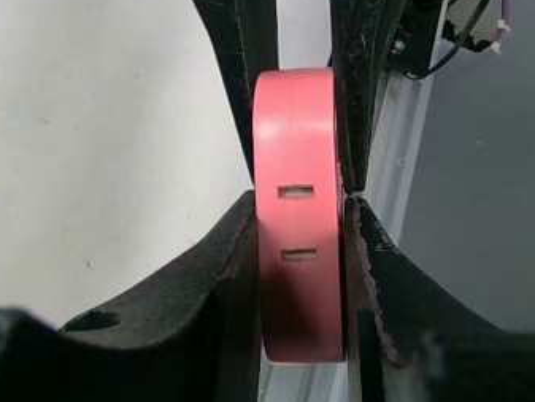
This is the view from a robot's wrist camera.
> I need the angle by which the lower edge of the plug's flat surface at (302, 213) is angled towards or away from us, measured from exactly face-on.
away from us by 3 degrees
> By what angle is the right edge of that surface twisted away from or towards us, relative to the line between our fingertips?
away from us by 1 degree
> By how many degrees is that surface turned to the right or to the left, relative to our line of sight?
to the left by 2 degrees
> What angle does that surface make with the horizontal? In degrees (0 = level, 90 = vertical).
27 degrees
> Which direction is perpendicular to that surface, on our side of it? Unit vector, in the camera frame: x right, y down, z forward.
(-0.10, 0.03, -0.99)
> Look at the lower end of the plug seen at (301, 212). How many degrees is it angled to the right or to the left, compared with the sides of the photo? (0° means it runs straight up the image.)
to the right by 2 degrees
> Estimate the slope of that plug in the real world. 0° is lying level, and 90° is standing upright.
18 degrees
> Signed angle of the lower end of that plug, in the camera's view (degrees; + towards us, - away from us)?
-3
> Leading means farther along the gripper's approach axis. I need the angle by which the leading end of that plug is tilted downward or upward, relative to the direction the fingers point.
upward by 36 degrees
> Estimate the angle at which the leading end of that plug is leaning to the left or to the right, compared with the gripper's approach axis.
to the left by 3 degrees
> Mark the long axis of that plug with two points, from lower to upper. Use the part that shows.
(306, 364) and (296, 68)
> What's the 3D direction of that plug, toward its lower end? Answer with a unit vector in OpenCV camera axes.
(0.03, 1.00, 0.03)
